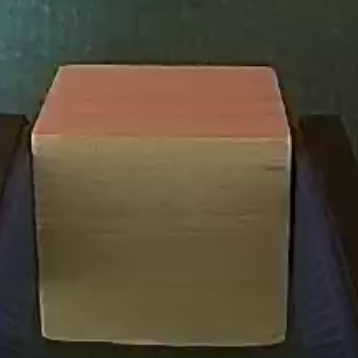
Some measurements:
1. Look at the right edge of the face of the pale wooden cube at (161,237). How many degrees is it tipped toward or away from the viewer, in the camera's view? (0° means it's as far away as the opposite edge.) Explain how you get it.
Normal (right, down, forward): [-0.03, 0.45, -0.89]
Result: Toward the viewer by 3°
